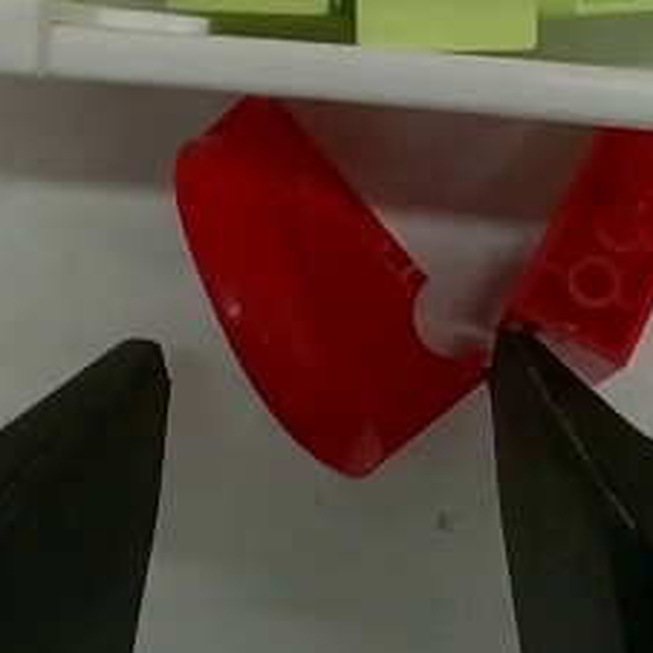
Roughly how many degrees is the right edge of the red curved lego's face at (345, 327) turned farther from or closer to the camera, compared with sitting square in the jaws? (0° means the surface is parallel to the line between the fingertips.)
Farther by 16°
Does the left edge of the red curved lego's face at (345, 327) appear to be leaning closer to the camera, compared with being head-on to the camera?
Yes
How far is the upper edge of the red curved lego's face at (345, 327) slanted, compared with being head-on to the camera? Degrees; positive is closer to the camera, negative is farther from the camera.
-1
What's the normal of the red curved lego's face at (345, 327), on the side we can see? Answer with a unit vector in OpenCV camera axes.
(0.23, -0.01, -0.97)
